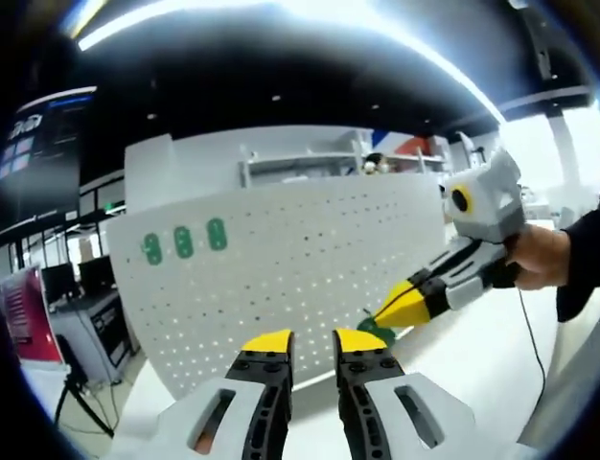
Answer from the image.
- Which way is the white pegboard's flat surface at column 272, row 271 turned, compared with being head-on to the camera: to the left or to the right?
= Right
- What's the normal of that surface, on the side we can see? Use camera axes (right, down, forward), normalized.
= (0.33, 0.00, -0.94)
